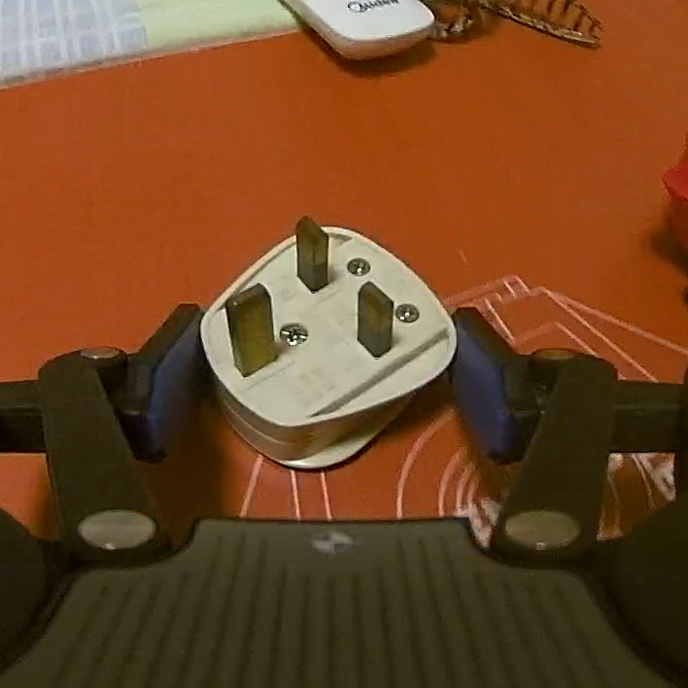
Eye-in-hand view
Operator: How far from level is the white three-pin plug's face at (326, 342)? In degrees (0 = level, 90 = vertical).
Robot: 7°.
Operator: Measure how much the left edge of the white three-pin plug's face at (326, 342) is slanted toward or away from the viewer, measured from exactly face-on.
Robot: 1° away.
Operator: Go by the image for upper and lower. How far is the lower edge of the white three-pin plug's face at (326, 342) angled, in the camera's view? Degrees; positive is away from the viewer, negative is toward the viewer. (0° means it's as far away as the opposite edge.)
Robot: -33
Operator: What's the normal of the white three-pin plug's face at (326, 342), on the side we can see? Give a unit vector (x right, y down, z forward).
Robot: (0.00, -0.55, -0.84)
